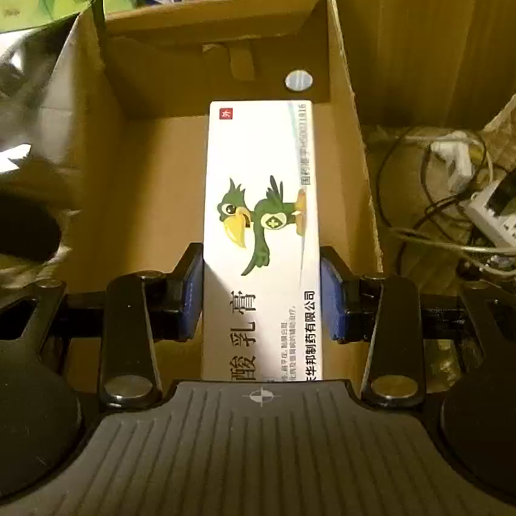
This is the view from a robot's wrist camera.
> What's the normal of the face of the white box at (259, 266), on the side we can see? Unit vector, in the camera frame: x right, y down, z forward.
x=-0.01, y=-0.12, z=-0.99
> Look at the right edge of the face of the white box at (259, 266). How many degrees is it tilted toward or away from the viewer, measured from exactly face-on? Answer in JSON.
{"direction": "none", "degrees": 0}
